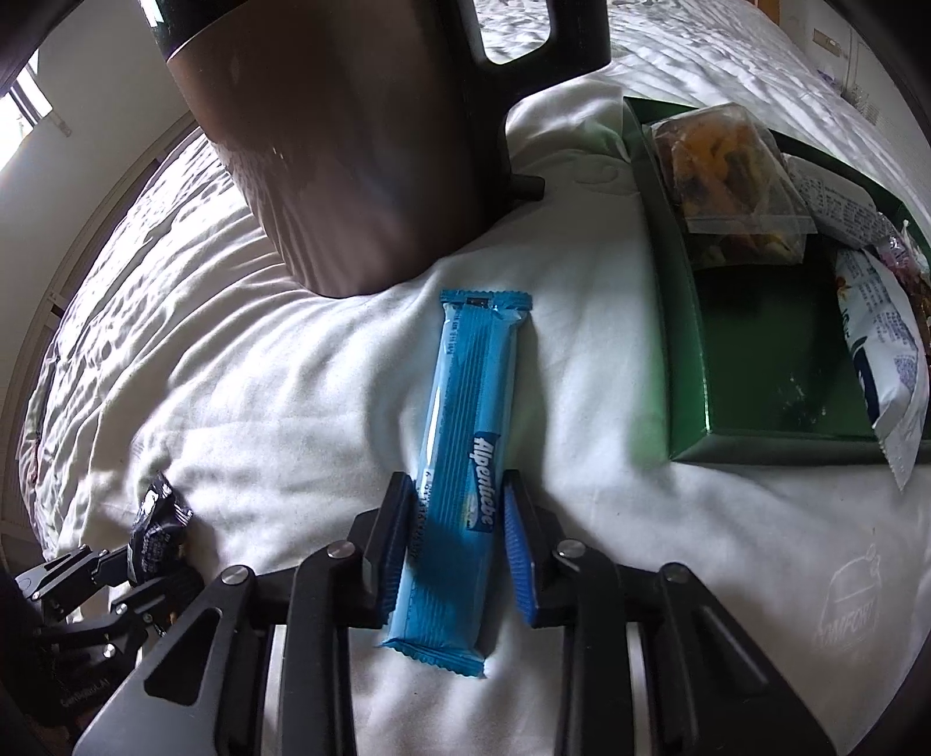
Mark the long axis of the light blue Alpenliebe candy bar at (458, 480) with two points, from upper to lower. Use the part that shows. (484, 286) and (429, 670)
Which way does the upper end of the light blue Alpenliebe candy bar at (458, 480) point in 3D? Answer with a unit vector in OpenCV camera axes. [0.13, -0.91, 0.40]
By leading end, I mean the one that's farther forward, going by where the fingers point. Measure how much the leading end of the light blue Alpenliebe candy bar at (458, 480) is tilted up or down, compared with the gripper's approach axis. Up by 54 deg
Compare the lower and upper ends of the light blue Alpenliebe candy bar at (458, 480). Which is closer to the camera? Lower
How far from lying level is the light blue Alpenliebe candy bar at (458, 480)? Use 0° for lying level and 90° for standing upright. 0 deg
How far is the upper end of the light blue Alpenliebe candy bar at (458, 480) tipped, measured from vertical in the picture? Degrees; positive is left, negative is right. -8
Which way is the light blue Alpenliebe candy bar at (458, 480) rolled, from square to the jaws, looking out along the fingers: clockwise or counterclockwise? Clockwise
